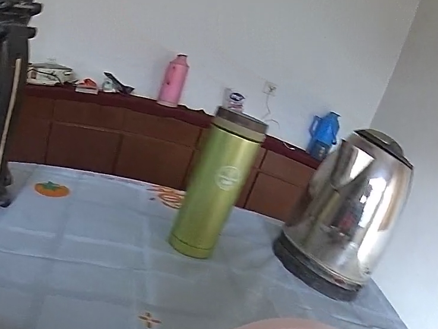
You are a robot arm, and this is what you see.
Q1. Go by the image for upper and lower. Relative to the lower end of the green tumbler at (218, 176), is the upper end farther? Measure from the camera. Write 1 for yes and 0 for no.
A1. 0

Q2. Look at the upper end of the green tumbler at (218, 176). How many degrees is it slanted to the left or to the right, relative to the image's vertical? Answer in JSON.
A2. {"direction": "right", "degrees": 21}

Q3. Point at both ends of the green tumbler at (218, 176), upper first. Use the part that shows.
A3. (249, 97) and (188, 257)

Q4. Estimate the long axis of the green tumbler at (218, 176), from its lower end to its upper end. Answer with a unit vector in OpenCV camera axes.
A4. [0.34, -0.92, -0.20]

